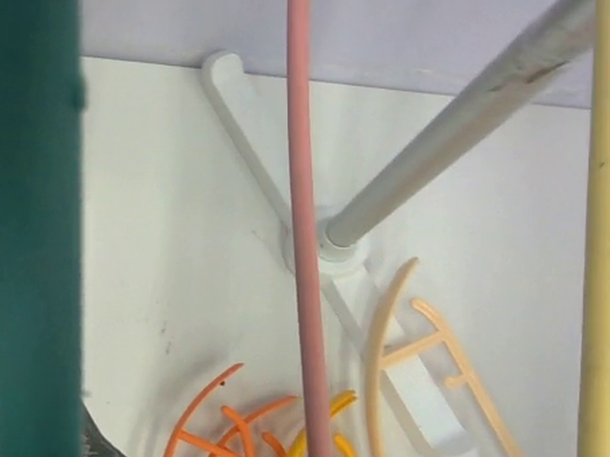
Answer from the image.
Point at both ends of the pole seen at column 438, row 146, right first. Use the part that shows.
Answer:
column 598, row 4 and column 322, row 251
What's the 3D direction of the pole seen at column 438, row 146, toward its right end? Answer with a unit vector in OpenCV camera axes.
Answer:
[0.28, -0.33, -0.90]
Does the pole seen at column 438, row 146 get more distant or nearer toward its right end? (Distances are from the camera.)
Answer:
Nearer
